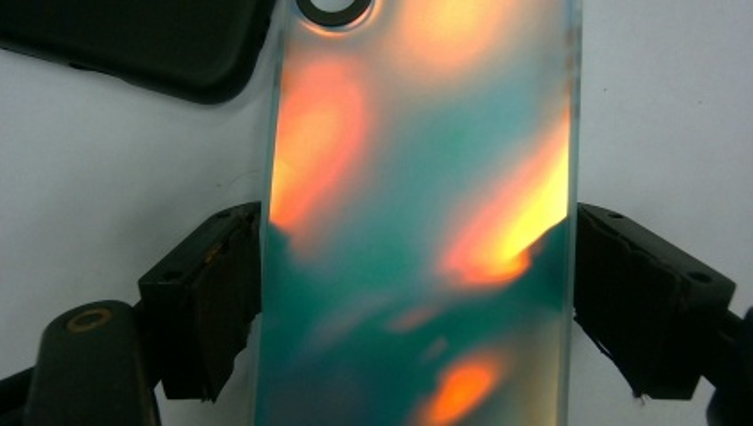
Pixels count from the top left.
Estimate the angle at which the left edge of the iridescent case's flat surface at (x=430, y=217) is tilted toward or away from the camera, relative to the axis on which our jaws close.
away by 1 degree
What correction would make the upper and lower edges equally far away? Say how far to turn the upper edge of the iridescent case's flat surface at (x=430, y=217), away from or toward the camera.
turn it toward the camera by 4 degrees
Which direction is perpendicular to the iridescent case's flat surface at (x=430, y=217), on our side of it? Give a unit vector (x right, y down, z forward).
(-0.02, -0.07, -1.00)
